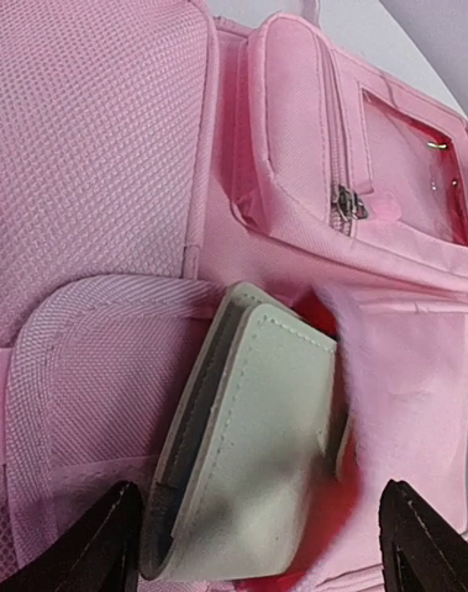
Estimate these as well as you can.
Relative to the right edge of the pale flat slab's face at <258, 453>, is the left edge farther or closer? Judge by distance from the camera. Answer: closer
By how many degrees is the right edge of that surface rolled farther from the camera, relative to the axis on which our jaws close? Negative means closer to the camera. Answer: 41
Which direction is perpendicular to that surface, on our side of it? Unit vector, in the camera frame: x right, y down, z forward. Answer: [0.59, -0.01, -0.81]
